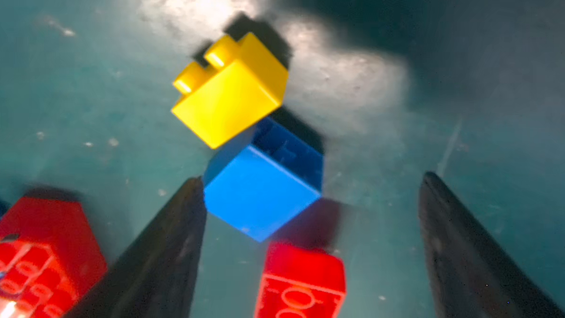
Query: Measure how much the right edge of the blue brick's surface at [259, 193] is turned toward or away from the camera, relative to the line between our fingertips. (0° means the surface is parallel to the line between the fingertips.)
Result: 5 deg toward the camera
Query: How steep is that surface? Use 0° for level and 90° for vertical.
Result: 2 deg
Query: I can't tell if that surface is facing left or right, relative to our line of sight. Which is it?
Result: left
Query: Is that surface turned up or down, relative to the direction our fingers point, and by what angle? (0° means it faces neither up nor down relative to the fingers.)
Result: 2 deg up
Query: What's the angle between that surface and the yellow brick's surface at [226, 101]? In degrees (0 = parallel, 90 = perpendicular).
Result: 1 deg
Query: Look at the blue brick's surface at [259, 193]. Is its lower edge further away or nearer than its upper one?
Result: further away
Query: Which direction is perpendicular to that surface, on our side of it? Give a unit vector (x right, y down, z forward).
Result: x=-0.13, y=0.74, z=-0.66
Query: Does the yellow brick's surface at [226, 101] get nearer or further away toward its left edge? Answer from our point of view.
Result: further away
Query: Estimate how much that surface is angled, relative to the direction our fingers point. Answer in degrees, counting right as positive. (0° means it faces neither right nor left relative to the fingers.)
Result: -5
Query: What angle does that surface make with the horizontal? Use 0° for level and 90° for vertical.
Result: 1 deg
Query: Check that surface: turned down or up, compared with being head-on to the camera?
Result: down
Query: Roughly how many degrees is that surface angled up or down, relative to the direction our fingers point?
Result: 1 deg up
